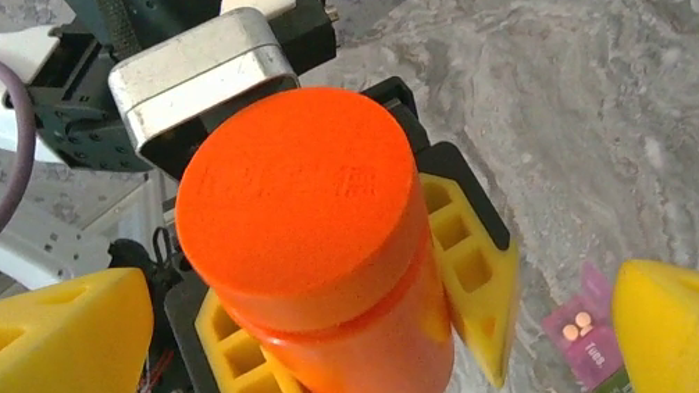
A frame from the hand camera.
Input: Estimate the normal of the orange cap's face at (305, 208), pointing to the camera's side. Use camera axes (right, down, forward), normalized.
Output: [-0.18, -0.41, -0.89]
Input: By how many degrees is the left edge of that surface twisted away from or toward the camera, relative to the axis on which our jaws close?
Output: away by 7 deg
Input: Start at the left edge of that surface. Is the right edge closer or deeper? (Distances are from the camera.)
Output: closer
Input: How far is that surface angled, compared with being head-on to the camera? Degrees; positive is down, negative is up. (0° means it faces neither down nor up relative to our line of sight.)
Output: -24
